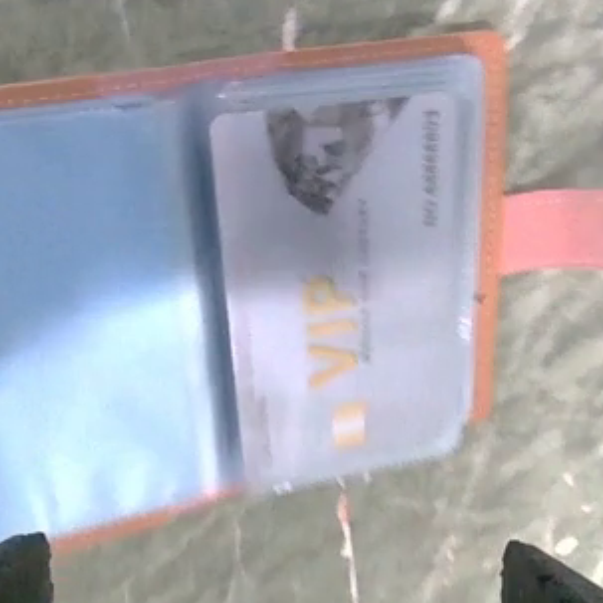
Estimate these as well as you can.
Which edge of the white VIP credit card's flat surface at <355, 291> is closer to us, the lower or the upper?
the upper edge

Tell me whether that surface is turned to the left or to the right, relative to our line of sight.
to the right

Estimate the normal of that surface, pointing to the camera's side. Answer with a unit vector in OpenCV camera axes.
x=0.34, y=0.31, z=-0.89

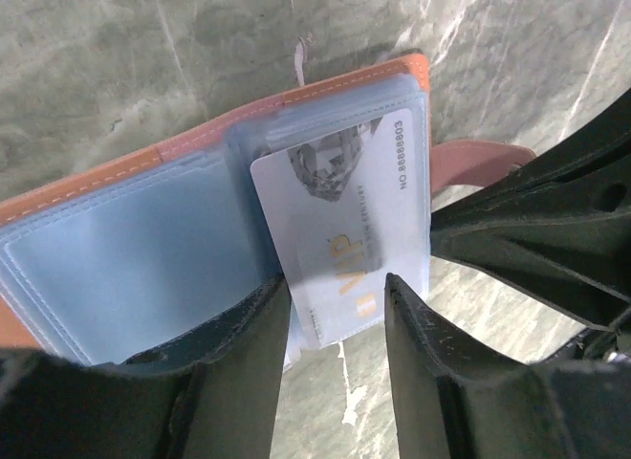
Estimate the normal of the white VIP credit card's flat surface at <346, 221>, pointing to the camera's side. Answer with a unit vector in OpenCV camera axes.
x=0.39, y=0.45, z=-0.80

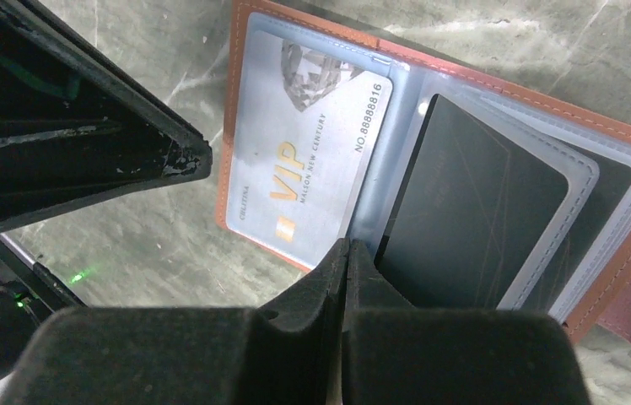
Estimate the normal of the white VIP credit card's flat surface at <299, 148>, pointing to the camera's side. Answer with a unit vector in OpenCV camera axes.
x=-0.46, y=0.36, z=-0.81

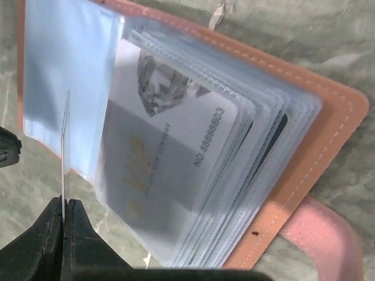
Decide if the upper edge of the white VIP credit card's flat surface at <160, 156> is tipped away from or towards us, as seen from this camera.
towards us

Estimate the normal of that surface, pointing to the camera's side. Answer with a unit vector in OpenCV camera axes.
x=-0.59, y=0.34, z=-0.73

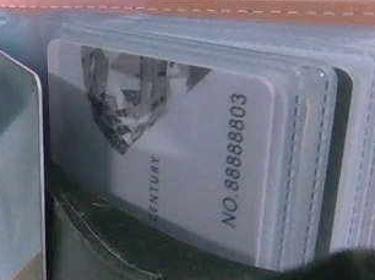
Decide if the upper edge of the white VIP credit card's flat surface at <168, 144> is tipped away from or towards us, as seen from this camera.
towards us

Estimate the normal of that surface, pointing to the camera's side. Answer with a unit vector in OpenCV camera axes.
x=-0.51, y=0.26, z=-0.82

